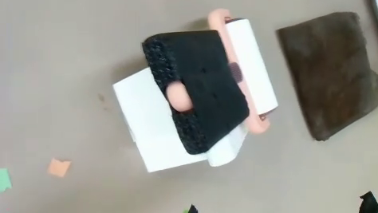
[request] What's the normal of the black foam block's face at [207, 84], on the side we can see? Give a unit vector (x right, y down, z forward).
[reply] x=0.78, y=-0.28, z=-0.56
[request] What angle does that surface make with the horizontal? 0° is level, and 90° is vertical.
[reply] 42 degrees.
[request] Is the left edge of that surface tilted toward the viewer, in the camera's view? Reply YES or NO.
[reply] YES
